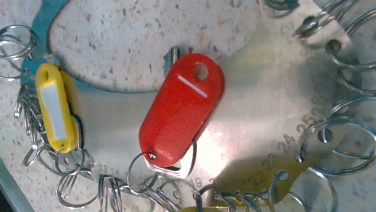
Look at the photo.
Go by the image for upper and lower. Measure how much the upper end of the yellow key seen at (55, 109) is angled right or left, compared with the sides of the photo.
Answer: 13 degrees left.
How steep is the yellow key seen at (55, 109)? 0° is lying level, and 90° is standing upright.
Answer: 2 degrees.
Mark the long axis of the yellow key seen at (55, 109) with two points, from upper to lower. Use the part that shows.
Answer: (45, 63) and (65, 153)
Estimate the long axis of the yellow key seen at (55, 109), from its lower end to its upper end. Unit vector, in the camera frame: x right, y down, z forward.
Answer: [-0.15, -0.99, -0.04]
